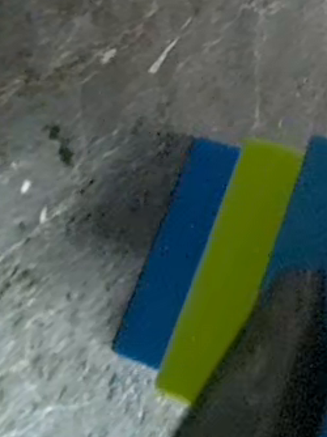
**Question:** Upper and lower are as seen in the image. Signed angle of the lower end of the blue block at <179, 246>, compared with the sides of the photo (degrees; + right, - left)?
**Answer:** -21

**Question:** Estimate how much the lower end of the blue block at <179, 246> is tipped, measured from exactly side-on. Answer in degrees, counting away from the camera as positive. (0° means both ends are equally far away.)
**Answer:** 1

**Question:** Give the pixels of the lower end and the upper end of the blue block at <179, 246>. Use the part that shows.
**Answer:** <135, 362> and <218, 141>

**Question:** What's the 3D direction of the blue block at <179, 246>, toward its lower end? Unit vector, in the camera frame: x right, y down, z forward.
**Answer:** (-0.35, 0.94, 0.00)

